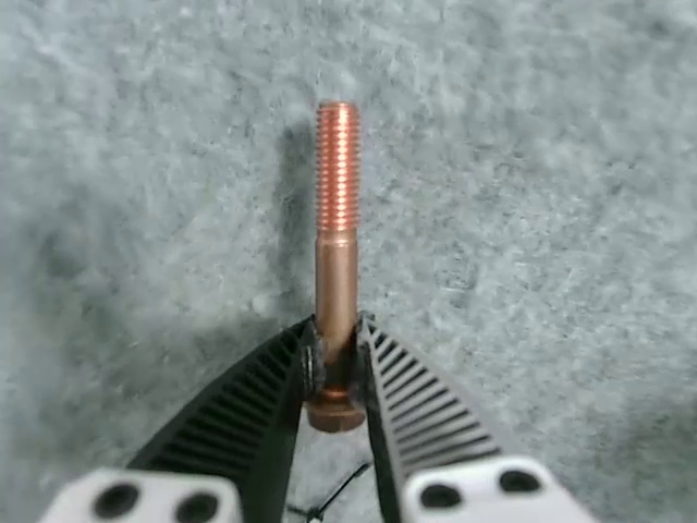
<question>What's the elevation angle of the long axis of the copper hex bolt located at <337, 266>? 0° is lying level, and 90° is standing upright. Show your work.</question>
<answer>Ends: lower <336, 432>; upper <338, 101>
Axis, upper to lower (right, down, forward): [-0.01, 0.99, 0.12]
Up: [-0.05, 0.37, -0.93]
Result: 15 degrees</answer>
